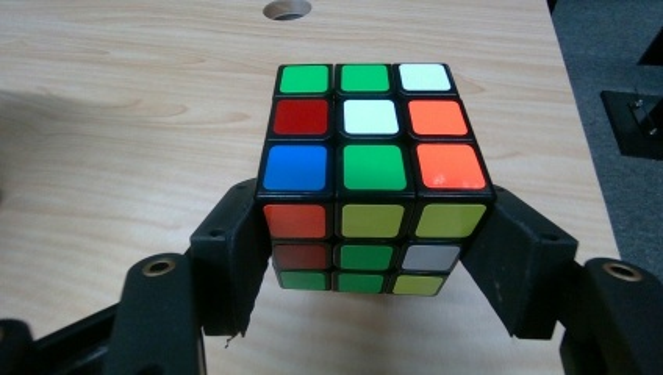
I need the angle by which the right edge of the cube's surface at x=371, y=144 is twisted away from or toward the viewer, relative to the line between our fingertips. Toward by 1°
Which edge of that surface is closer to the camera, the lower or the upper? Lower
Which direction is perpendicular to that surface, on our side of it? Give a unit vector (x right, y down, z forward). x=-0.01, y=-0.52, z=-0.85
